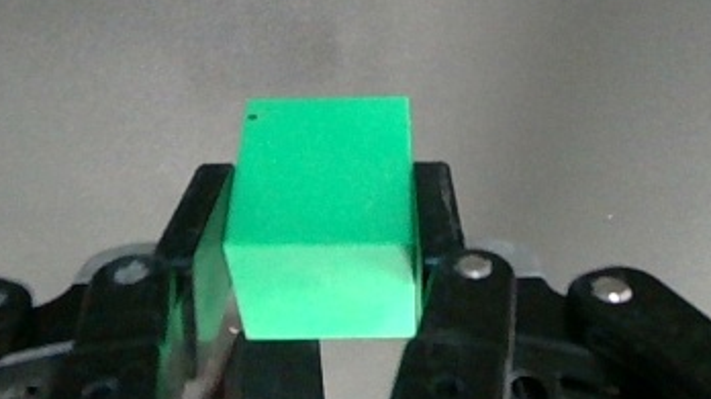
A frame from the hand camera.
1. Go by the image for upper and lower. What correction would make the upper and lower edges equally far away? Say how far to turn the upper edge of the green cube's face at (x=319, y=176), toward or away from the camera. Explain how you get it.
Normal (right, down, forward): x=-0.01, y=-0.60, z=-0.80
Result: Turn it 38 degrees toward the camera.
